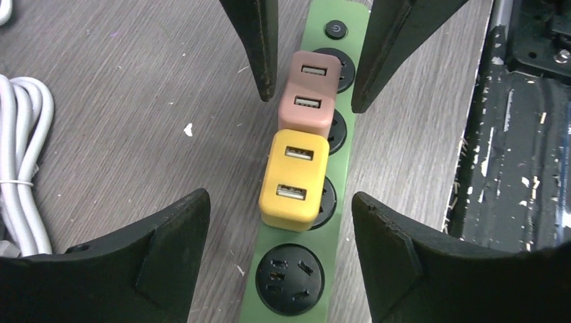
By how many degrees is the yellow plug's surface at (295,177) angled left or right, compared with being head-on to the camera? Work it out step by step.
Normal (right, down, forward): (-0.01, -0.32, -0.95)
Result: right by 1 deg
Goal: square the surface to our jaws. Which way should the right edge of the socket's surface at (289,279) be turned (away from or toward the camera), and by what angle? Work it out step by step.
Normal (right, down, forward): (0.00, -0.30, -0.95)
Line between the fingertips: (1.00, 0.00, 0.00)
Result: 0 deg
